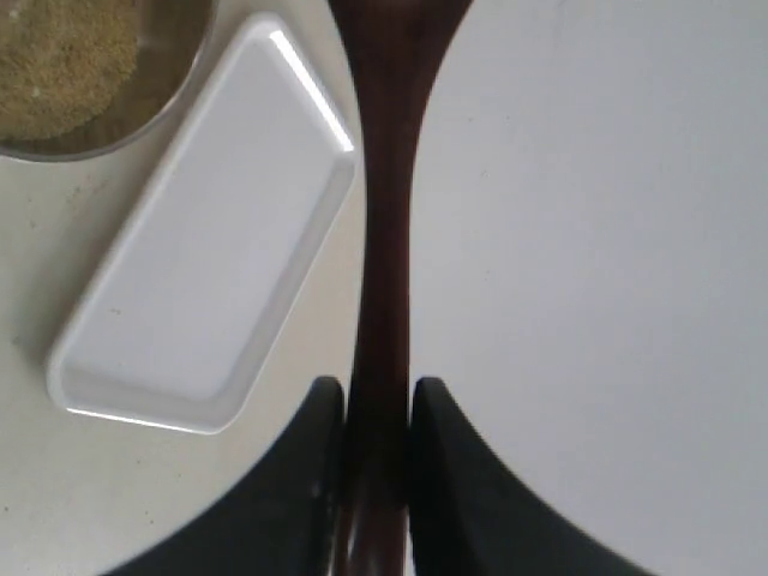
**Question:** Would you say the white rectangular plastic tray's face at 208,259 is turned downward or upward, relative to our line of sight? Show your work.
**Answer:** Normal (right, down, forward): (0.87, 0.32, -0.38)
Result: downward

